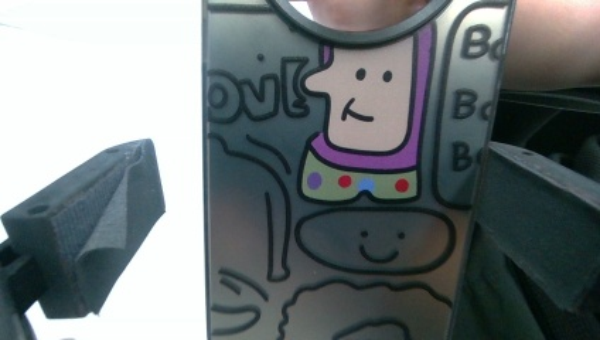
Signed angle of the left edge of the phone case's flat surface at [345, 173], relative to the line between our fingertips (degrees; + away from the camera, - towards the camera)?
-1
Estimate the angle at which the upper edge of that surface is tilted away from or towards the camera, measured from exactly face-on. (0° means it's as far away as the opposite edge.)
towards by 13 deg
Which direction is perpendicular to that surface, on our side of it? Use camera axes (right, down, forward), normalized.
x=0.02, y=0.21, z=-0.98
